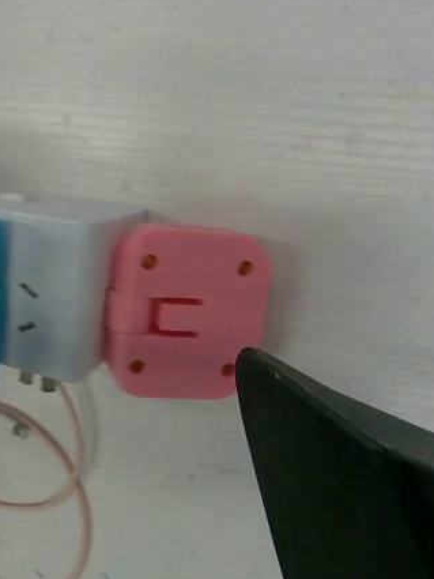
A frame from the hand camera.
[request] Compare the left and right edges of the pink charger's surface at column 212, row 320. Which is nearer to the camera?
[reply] Left
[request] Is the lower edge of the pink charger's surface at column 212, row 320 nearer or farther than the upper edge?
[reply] Farther
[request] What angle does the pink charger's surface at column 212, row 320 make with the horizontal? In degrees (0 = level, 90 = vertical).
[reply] 30 degrees
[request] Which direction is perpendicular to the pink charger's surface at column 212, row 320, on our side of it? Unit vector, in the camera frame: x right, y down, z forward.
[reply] (0.33, 0.20, -0.92)
